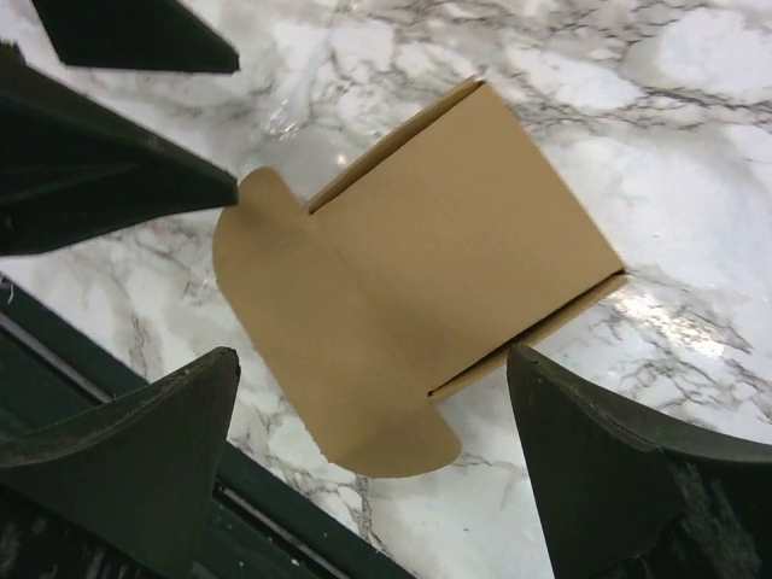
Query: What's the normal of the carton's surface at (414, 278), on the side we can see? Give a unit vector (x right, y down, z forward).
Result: [-0.21, -0.01, -0.98]
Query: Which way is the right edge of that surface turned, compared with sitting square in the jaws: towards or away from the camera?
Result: Towards
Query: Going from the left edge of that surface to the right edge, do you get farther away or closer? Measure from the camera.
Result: Closer
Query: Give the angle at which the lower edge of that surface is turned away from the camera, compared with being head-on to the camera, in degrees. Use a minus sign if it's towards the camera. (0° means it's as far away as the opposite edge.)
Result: -2
